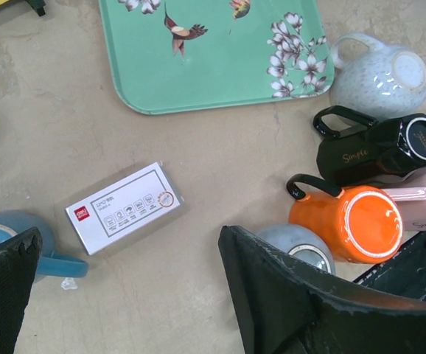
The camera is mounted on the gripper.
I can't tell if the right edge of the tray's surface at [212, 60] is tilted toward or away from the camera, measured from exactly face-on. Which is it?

Away

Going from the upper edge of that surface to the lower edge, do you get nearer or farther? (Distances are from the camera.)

Nearer

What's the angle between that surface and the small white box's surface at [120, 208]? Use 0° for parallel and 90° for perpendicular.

0°

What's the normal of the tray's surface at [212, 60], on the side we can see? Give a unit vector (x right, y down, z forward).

(0.35, -0.17, -0.92)

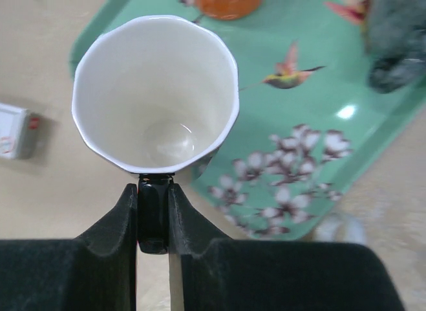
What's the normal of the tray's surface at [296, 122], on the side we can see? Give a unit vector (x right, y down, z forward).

(0.04, -0.06, -1.00)

